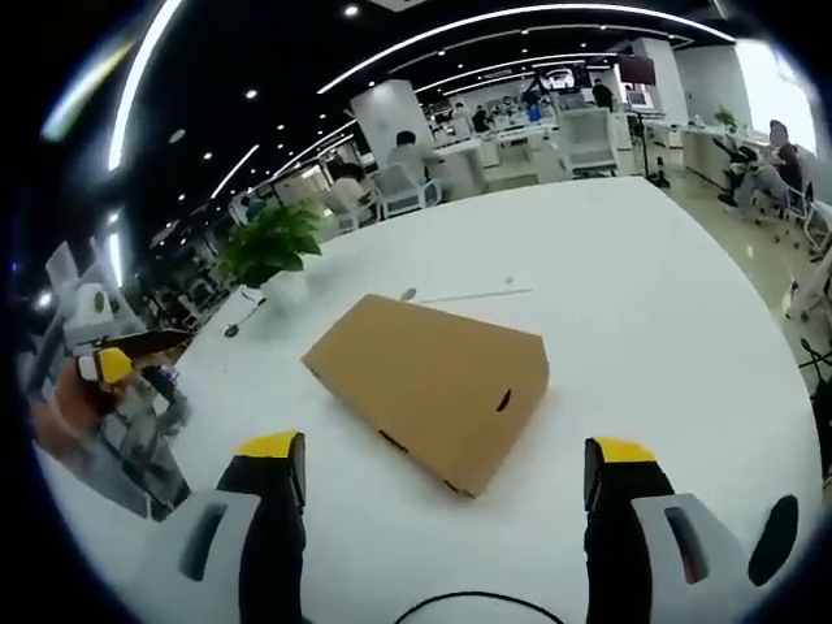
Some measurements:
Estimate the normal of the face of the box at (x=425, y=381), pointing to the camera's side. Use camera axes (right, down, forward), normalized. (-0.39, -0.74, -0.54)
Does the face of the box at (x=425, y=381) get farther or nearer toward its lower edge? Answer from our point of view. nearer
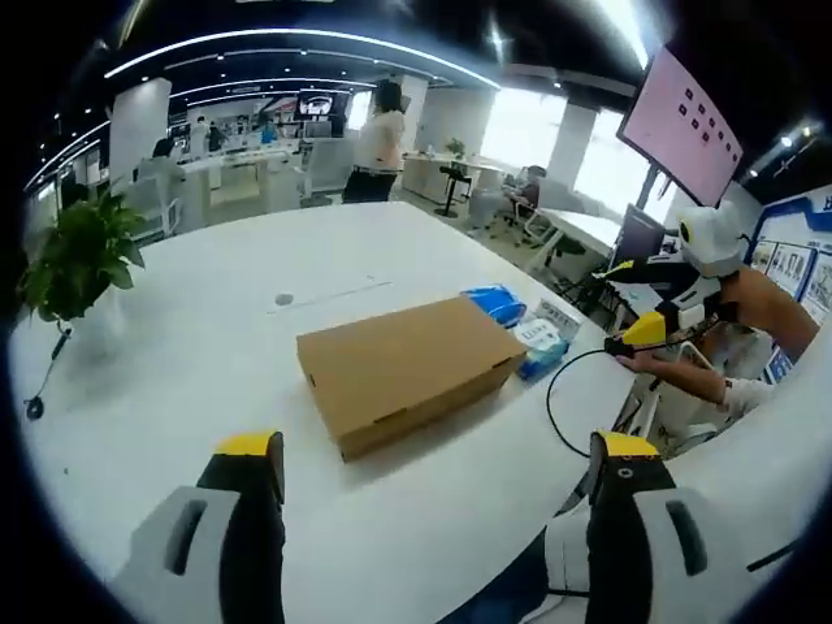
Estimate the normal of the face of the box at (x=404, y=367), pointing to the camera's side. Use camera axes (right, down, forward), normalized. (0.18, -0.76, -0.62)
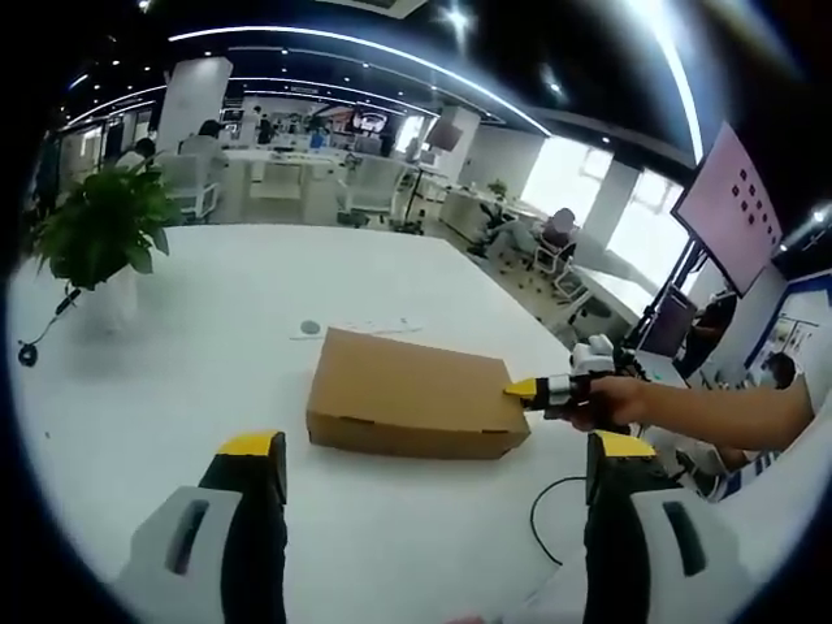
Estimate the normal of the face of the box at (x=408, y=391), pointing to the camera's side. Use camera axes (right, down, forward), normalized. (0.28, -0.80, -0.53)
